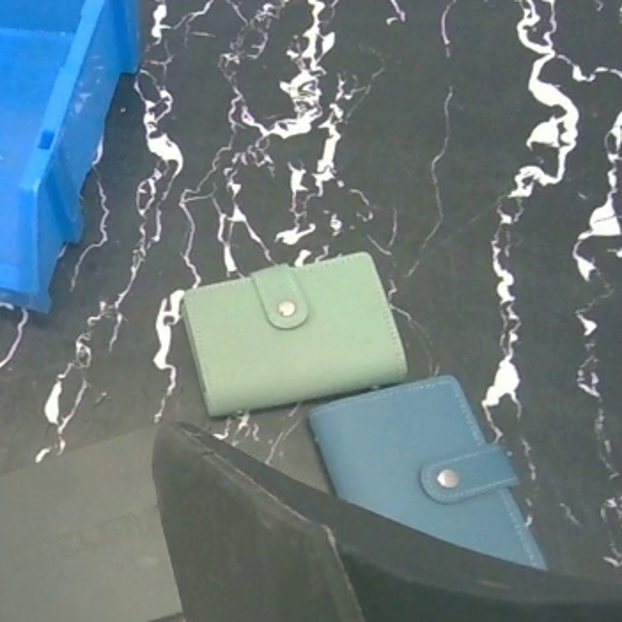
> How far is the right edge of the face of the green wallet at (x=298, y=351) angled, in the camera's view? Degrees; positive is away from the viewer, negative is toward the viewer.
6
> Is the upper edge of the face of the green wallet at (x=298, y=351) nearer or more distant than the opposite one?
more distant
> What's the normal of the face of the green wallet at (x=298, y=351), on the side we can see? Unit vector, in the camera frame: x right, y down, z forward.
(0.11, -0.34, -0.93)
